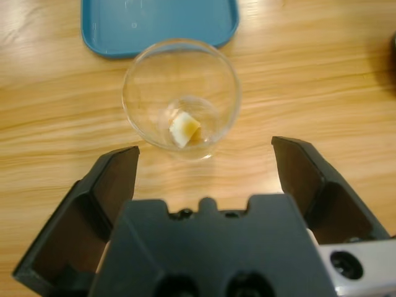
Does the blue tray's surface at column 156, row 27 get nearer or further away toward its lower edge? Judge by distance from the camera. Nearer.
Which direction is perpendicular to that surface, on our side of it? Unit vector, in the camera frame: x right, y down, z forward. x=-0.02, y=-0.17, z=-0.99
